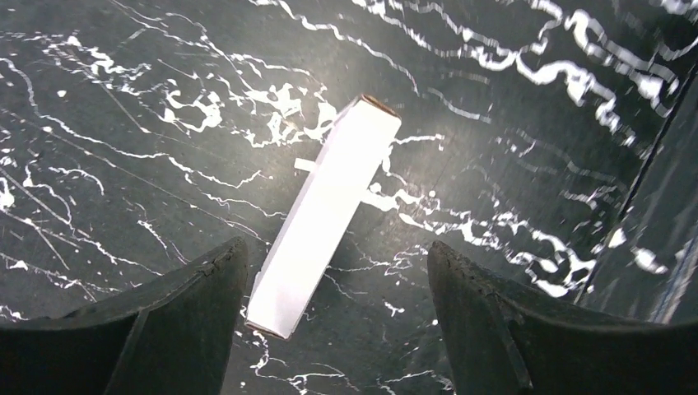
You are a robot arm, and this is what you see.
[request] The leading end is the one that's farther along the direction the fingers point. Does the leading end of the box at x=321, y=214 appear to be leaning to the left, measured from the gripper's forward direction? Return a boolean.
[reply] false
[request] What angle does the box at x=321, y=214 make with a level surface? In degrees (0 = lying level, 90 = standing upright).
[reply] 1 degree
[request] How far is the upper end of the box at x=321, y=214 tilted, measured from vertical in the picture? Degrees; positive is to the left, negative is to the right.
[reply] -28
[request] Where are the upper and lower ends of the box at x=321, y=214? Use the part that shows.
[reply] x=381, y=102 and x=259, y=331
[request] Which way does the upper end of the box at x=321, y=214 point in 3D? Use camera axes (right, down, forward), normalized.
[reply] (0.47, -0.88, 0.01)
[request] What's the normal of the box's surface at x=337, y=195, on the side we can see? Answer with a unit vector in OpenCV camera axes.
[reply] (0.07, 0.04, -1.00)
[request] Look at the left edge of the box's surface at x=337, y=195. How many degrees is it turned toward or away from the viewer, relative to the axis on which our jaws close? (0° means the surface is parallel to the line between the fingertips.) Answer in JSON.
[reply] {"direction": "toward", "degrees": 3}
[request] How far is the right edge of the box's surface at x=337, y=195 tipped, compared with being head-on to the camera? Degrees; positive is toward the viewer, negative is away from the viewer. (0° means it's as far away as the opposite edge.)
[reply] -2
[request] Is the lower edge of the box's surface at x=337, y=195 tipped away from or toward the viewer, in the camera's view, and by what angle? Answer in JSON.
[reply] {"direction": "away", "degrees": 2}
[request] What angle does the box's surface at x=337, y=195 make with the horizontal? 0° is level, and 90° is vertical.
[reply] 2 degrees
